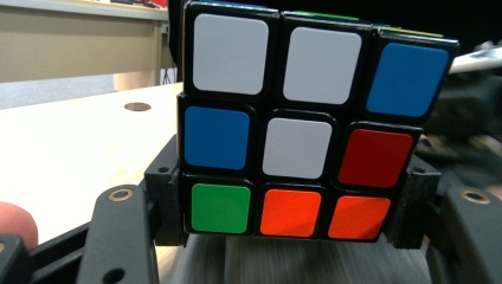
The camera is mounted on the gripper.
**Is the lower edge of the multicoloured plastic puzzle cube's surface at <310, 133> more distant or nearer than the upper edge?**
more distant

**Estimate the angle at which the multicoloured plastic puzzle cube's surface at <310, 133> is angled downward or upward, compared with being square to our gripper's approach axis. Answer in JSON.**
{"direction": "down", "degrees": 3}

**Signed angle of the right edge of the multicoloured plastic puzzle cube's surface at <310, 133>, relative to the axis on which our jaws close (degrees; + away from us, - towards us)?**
-1

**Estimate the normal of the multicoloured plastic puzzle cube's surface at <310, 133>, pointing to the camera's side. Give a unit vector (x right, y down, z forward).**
(-0.01, 0.35, -0.94)

